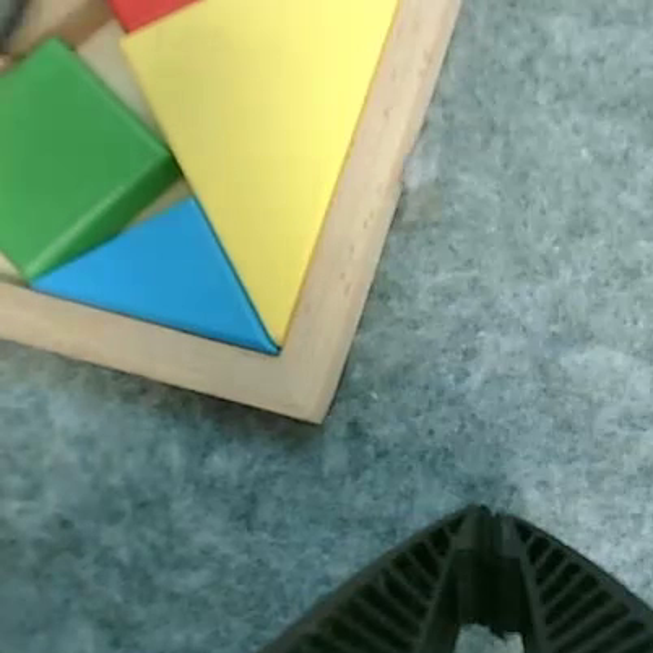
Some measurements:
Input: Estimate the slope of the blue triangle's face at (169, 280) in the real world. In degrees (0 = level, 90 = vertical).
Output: 1°
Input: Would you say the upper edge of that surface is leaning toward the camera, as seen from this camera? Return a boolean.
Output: false
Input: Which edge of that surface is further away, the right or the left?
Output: left
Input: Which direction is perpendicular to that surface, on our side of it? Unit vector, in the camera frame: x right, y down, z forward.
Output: [-0.25, -0.25, -0.94]
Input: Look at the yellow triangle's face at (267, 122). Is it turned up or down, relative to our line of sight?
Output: up
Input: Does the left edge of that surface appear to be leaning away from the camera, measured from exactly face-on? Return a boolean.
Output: true
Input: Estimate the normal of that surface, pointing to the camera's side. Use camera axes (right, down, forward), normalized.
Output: [-0.22, -0.23, -0.95]
